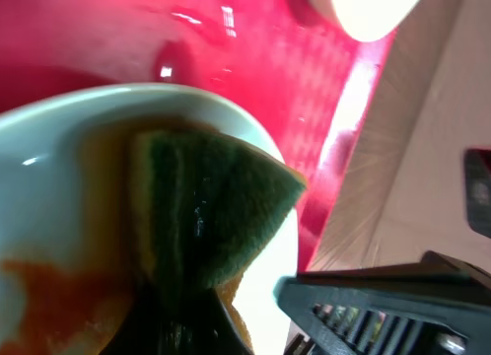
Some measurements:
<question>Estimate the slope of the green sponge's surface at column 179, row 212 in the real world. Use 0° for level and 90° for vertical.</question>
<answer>40°</answer>
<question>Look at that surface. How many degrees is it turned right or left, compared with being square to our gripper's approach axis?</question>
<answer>18° right</answer>
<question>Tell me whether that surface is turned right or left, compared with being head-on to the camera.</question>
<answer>right</answer>
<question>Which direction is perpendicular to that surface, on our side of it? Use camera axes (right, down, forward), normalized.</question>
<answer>[0.46, -0.05, -0.88]</answer>
